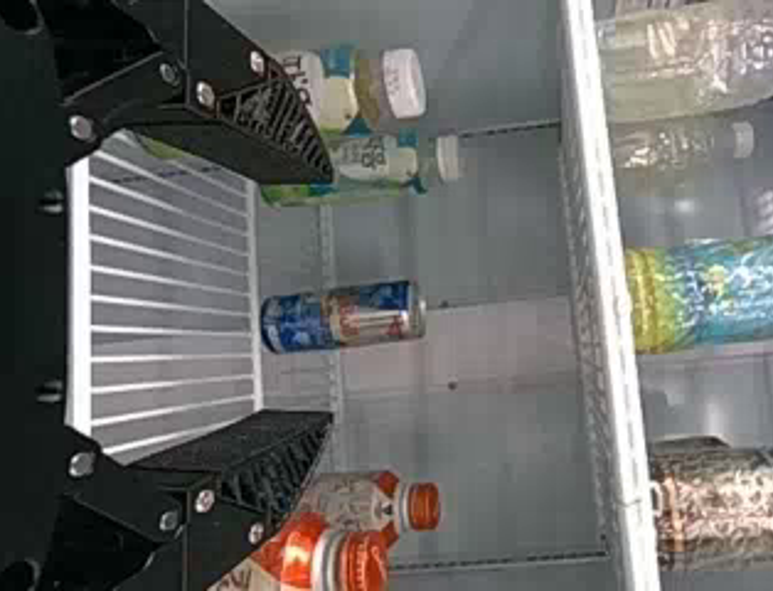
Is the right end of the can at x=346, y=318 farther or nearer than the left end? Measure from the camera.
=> Nearer.
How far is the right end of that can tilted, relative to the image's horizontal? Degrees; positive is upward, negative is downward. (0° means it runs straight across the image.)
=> 5
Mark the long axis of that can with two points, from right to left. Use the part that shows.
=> x=425, y=311 and x=260, y=326
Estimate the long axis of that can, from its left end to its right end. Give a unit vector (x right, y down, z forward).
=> (0.95, -0.09, -0.28)
